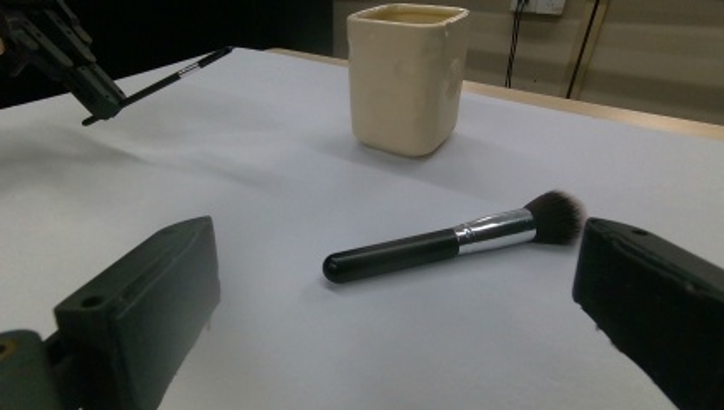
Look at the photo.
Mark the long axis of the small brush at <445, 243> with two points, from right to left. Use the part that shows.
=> <582, 211> and <323, 272>
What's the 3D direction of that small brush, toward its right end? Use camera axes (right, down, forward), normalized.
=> x=0.97, y=-0.20, z=0.16
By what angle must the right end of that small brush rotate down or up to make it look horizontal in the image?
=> turn it 13 degrees down
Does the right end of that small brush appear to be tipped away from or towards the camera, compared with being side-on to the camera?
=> away
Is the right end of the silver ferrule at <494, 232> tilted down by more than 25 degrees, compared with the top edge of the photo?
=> no
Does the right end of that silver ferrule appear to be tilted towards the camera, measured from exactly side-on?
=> no
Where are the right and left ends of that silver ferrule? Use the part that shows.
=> <534, 221> and <456, 242>
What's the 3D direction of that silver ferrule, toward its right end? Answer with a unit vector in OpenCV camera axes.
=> x=0.96, y=-0.23, z=0.15
